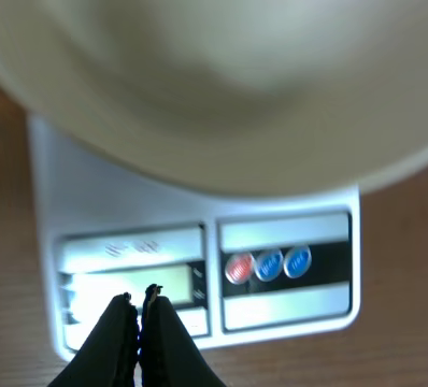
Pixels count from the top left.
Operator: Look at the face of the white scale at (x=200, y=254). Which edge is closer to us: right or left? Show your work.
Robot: Normal (right, down, forward): x=0.31, y=0.08, z=-0.95
Result: the left edge
